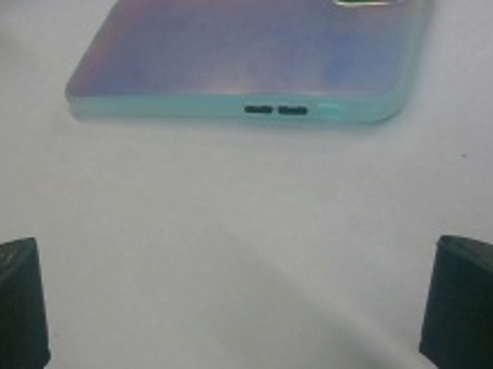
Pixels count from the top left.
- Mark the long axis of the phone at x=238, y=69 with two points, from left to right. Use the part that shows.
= x=63, y=69 and x=422, y=70
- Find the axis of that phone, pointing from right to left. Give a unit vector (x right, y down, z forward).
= x=-0.91, y=-0.11, z=0.40
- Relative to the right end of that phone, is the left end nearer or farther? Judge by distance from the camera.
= Farther
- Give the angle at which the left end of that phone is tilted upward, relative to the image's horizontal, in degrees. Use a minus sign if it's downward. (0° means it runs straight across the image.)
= 0
